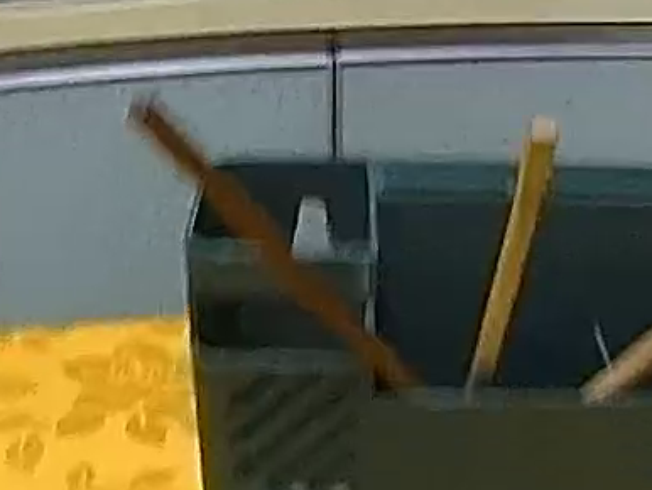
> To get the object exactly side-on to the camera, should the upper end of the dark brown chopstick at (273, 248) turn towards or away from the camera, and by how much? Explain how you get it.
Ends: upper (137, 100); lower (409, 395)
Axis, lower to upper (right, down, forward): [-0.54, -0.61, -0.58]
Result: turn it away from the camera by 35 deg
